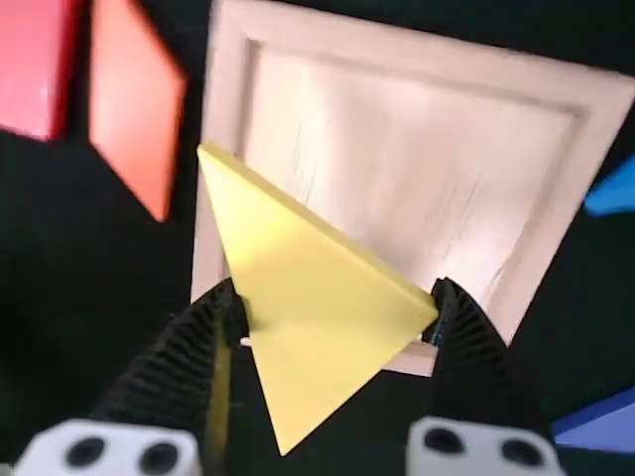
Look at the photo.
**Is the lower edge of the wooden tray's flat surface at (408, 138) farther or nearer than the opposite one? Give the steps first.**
Normal (right, down, forward): (-0.06, 0.47, -0.88)
Result: farther

